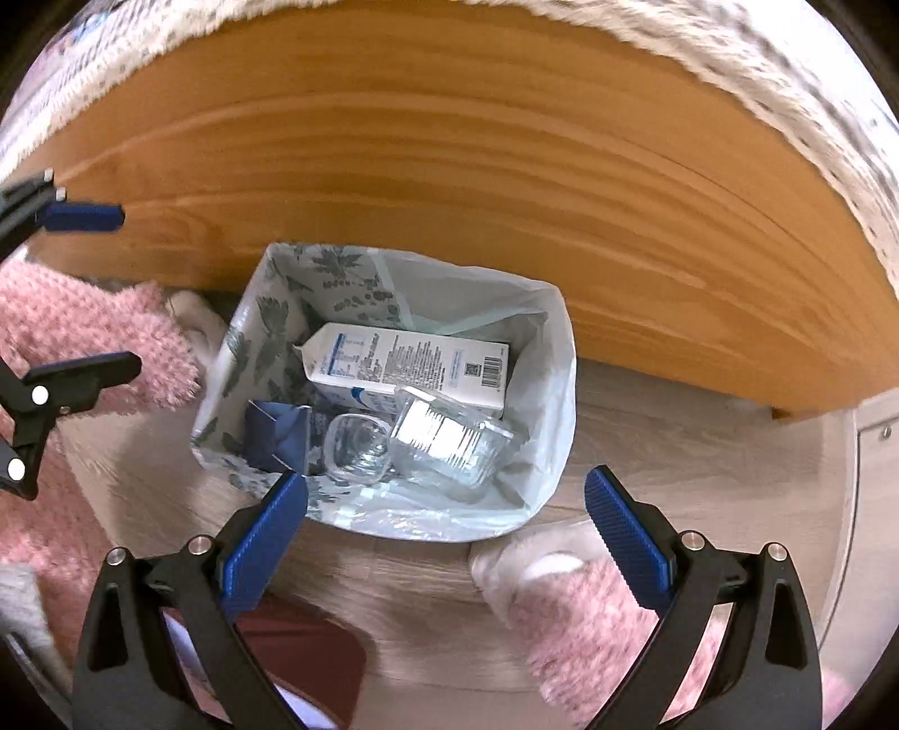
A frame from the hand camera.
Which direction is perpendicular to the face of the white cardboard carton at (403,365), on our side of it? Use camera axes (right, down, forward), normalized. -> x=-0.01, y=-0.41, z=-0.91
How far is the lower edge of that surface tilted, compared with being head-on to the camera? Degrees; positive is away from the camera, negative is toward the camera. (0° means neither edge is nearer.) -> -24
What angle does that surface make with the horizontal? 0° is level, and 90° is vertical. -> 6°
